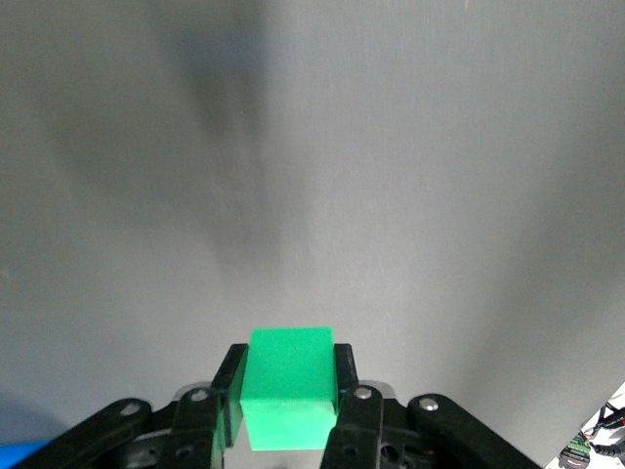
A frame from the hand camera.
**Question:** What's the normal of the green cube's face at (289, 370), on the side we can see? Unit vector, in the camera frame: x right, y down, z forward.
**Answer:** [0.00, -0.83, -0.55]

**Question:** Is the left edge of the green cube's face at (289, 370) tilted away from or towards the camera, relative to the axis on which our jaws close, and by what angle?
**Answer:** 1° towards the camera

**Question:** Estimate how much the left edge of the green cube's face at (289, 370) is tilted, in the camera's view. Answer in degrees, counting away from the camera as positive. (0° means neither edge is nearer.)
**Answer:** 3

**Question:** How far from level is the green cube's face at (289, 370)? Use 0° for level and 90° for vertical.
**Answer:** 86°

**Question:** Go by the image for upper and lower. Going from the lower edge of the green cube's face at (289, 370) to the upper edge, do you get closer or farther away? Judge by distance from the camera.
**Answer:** farther away

